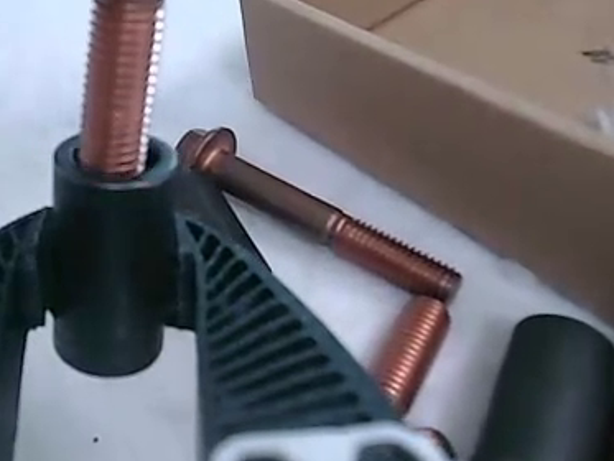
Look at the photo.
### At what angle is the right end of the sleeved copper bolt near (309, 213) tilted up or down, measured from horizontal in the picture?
30° down

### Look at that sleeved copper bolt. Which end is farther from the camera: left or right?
Left

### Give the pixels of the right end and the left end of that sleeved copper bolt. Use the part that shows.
(453, 296) and (180, 139)

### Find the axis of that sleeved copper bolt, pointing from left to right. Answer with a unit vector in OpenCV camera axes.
[0.83, 0.49, -0.28]

